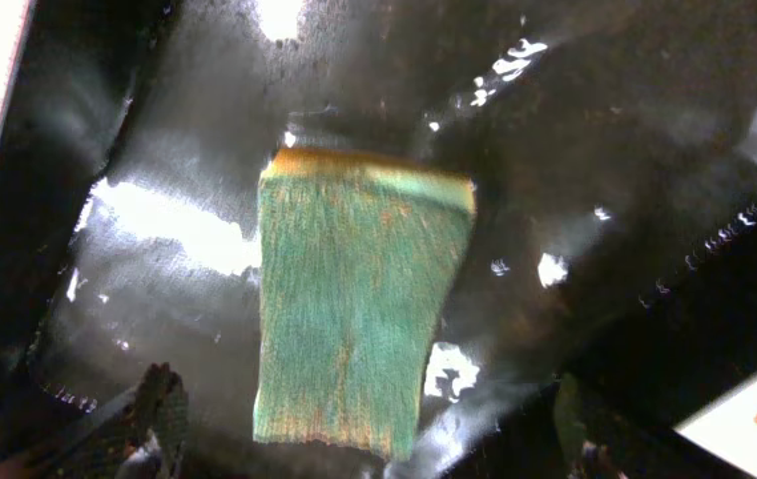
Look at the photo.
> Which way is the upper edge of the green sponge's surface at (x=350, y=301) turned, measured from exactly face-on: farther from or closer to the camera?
closer to the camera
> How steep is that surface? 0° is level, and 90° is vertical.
2°
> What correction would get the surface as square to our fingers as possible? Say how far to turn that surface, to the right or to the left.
turn it 4° to the right
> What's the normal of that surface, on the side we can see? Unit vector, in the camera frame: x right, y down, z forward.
x=-0.07, y=0.41, z=-0.91
